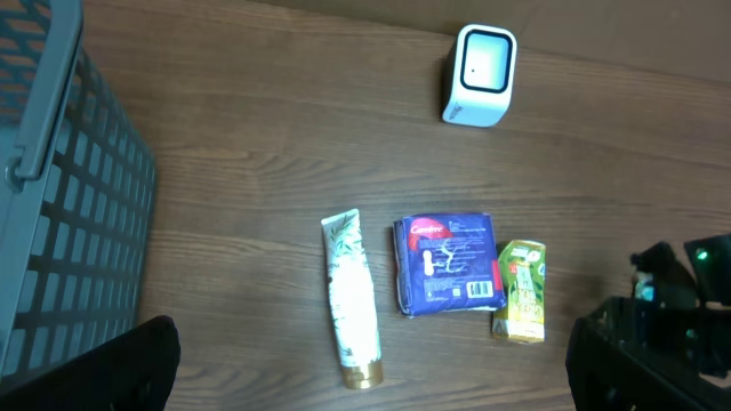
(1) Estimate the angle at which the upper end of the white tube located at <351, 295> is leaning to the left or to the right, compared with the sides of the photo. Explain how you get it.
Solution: Ends: upper <338, 211>; lower <366, 387>
Result: 9° left.
